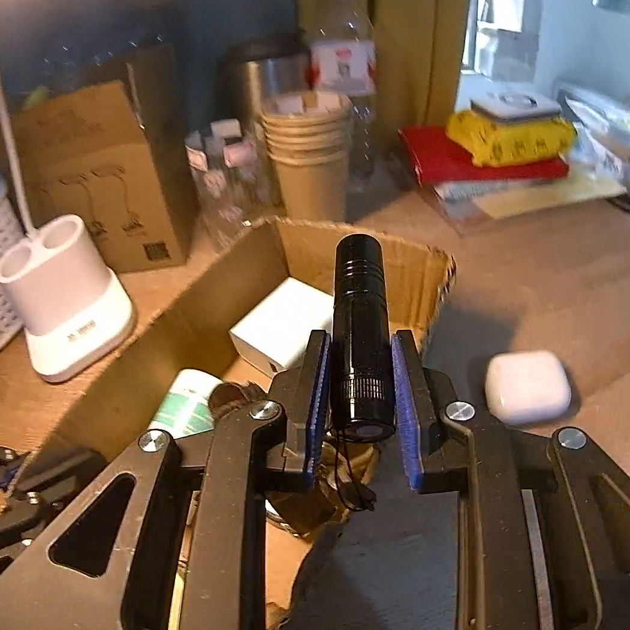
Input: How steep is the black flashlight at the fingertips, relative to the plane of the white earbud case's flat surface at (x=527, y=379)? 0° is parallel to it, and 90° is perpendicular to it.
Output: 4°
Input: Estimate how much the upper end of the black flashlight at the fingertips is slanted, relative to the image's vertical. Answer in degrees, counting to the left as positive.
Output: 1
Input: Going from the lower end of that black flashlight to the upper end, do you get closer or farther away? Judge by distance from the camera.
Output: Farther away
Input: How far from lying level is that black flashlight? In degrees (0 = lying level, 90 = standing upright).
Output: 3°
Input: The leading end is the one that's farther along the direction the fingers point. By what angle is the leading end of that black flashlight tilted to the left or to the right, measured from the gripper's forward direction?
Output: 1° left
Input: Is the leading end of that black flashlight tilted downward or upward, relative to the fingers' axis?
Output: Up
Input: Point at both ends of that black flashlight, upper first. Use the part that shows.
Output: (x=358, y=234) and (x=361, y=463)
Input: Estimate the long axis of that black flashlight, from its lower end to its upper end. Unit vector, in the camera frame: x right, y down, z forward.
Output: x=0.07, y=-0.79, z=0.61
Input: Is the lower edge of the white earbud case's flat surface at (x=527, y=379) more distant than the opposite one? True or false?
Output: False
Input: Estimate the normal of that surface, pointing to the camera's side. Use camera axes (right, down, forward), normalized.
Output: x=-0.12, y=-0.66, z=-0.74
